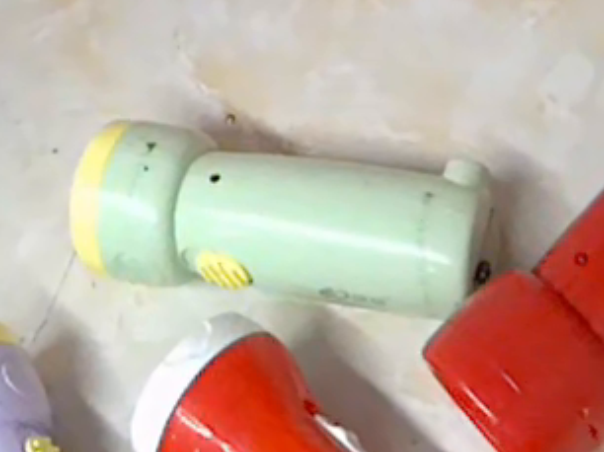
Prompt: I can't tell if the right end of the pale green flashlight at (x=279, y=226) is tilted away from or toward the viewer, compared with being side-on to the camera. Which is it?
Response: Toward

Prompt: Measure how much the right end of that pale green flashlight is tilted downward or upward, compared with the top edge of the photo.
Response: 10° down

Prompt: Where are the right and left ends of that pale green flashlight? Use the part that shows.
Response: (x=487, y=265) and (x=72, y=188)

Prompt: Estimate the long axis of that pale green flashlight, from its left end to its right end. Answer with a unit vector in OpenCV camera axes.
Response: [0.92, 0.15, -0.36]

